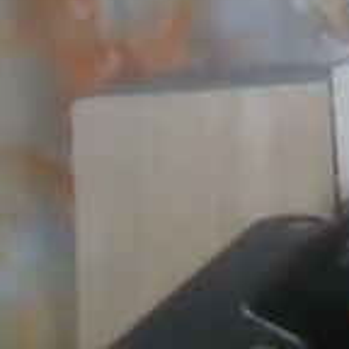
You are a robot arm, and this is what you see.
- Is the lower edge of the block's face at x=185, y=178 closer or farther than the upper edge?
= farther
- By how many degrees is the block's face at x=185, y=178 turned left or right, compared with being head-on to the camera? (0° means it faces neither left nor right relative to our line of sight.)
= left by 12°
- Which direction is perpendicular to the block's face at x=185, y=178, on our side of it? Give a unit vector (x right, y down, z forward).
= [-0.22, 0.17, -0.96]
